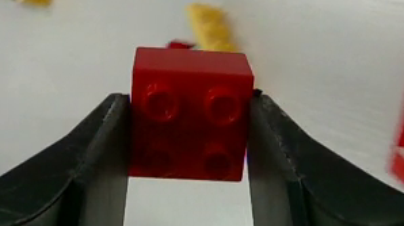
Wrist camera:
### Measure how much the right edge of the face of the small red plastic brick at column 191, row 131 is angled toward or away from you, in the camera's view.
away by 2°

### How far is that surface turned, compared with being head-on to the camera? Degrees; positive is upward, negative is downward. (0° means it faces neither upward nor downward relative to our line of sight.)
-24

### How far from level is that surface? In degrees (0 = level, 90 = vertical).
47°

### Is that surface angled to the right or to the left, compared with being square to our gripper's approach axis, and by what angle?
right by 3°

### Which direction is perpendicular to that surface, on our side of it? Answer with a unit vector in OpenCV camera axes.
[0.06, 0.37, -0.93]

